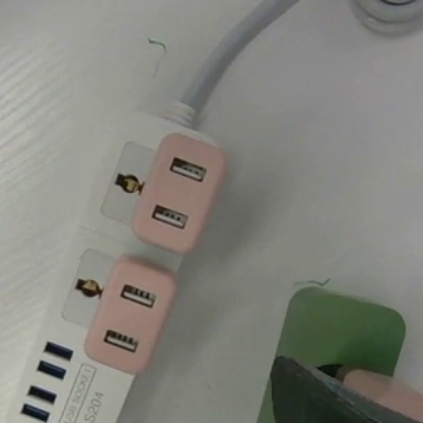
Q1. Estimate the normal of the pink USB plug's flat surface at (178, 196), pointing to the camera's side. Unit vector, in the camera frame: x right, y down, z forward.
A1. [0.06, -0.05, -1.00]

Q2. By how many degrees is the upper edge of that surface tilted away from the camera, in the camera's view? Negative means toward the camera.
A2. 4

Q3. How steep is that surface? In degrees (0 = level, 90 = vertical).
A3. 4°.

